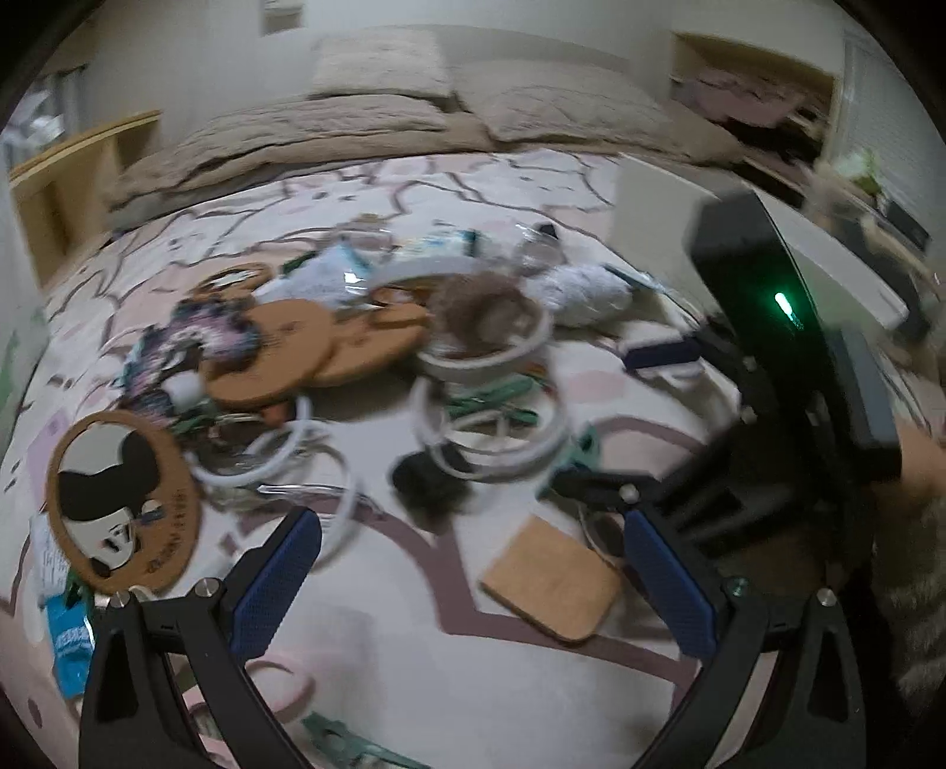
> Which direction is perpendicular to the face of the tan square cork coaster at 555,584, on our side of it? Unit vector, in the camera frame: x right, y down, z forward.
x=0.00, y=-0.70, z=-0.72
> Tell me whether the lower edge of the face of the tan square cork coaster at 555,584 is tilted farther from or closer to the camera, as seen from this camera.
Closer to the camera
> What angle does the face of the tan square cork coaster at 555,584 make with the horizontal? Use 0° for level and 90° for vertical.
2°
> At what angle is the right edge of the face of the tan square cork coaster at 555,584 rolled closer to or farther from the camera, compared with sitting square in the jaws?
1° closer to the camera
